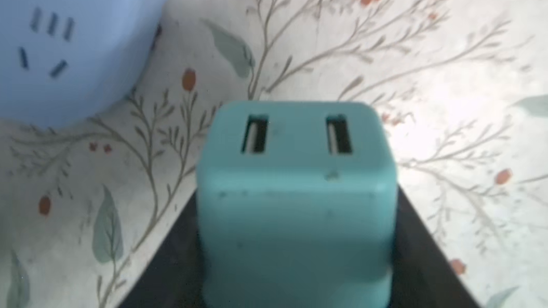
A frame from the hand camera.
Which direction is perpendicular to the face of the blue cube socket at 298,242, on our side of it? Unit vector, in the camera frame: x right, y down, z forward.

[-0.06, 0.59, -0.81]

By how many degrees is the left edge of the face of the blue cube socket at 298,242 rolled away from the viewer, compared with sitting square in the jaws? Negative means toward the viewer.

1

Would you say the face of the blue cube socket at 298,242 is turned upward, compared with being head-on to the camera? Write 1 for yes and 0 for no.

0

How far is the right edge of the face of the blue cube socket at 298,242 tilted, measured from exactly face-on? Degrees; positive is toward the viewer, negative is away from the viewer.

0

